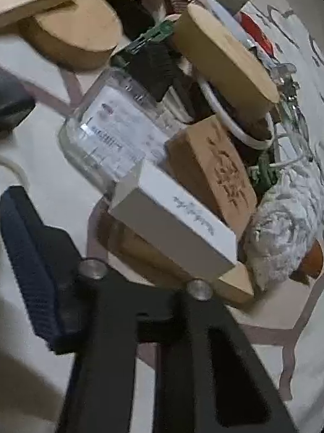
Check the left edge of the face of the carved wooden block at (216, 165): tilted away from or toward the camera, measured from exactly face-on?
Toward.
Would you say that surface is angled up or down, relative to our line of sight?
Up.
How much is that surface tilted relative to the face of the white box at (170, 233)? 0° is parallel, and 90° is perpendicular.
85°.
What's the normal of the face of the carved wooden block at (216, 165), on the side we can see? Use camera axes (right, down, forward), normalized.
(0.81, -0.35, -0.48)
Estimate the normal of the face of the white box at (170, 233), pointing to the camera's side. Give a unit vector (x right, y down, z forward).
(-0.06, 0.64, -0.77)
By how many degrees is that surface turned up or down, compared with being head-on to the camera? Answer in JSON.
{"direction": "down", "degrees": 42}
